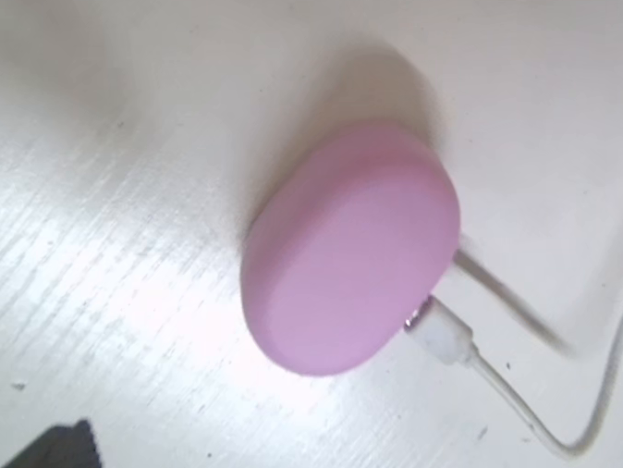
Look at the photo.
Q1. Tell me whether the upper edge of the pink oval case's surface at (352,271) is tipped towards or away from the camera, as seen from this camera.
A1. towards

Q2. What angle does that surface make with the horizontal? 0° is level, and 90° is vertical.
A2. 1 degree

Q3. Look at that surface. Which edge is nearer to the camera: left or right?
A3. left

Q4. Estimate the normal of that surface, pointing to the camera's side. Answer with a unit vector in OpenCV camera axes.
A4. x=0.17, y=0.43, z=-0.89

